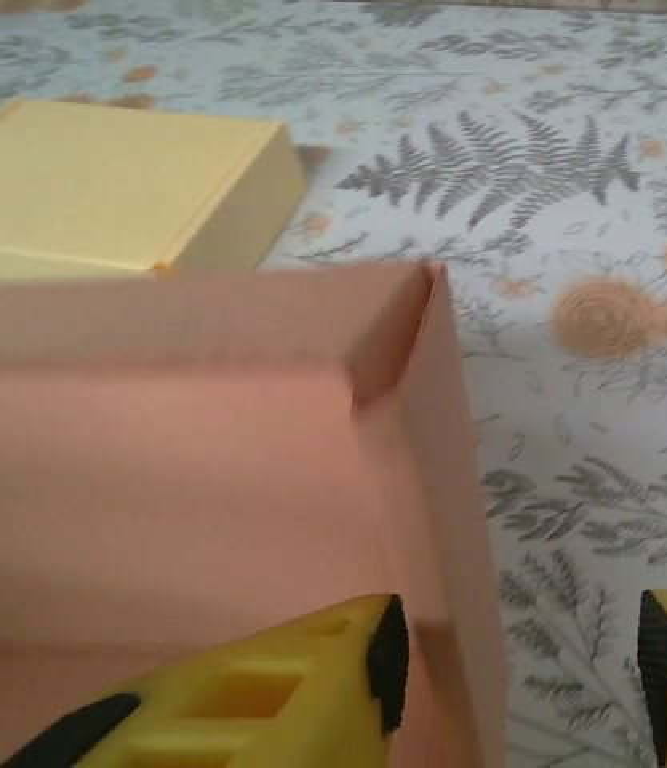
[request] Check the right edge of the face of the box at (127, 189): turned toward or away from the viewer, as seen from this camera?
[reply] toward the viewer
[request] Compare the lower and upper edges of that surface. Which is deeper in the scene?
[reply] the upper edge
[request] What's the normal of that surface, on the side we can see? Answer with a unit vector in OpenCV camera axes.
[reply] x=-0.27, y=-0.58, z=-0.77
